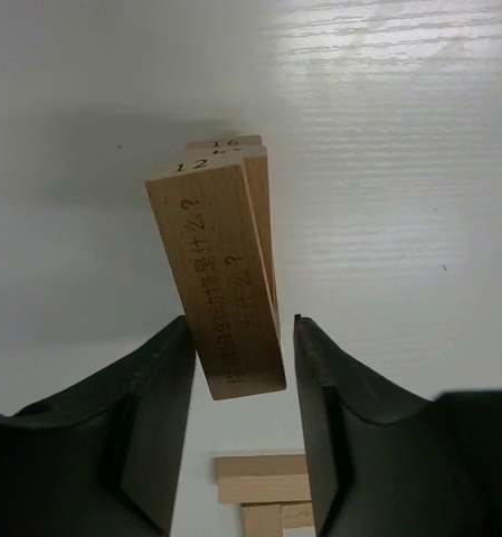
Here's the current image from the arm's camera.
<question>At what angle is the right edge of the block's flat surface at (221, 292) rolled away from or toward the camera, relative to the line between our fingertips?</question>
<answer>away from the camera by 3 deg</answer>
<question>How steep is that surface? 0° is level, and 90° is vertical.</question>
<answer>0 deg</answer>
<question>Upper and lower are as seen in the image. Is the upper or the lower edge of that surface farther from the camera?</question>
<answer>the lower edge</answer>
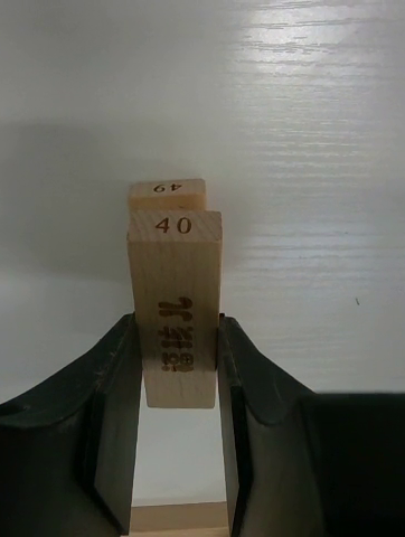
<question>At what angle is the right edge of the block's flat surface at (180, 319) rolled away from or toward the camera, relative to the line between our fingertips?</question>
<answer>toward the camera by 2 deg</answer>
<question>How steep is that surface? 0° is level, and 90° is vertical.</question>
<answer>11 deg</answer>
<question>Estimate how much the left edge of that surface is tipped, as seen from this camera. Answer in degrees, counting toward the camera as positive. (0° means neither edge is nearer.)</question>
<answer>-4</answer>
